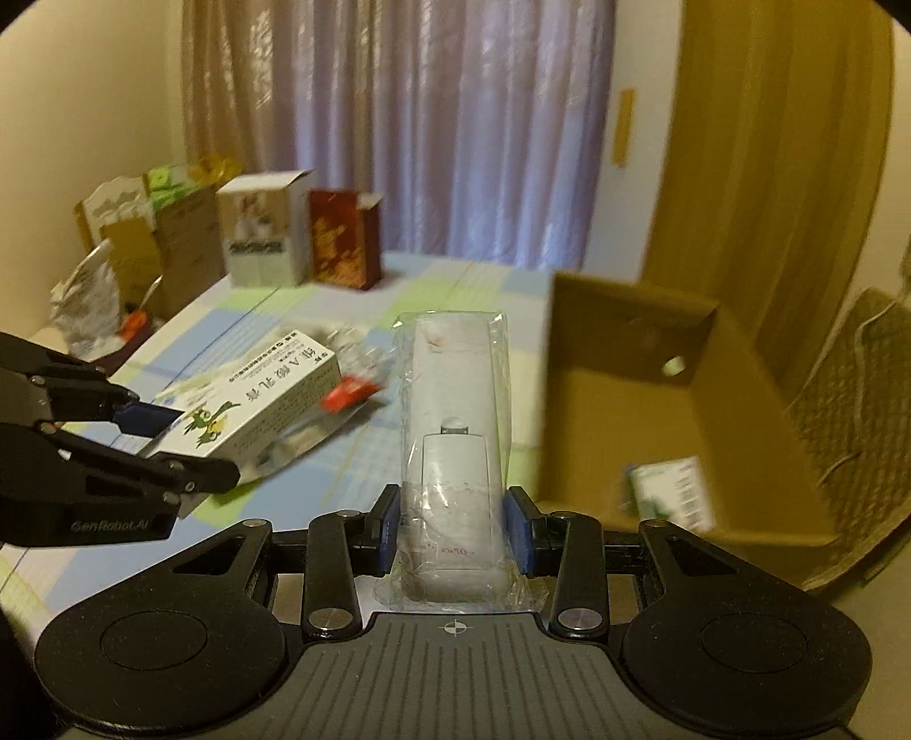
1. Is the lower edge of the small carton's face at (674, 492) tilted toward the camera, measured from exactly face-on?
Yes
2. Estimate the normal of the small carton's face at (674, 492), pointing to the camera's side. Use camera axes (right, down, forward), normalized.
x=-0.05, y=-0.61, z=-0.79
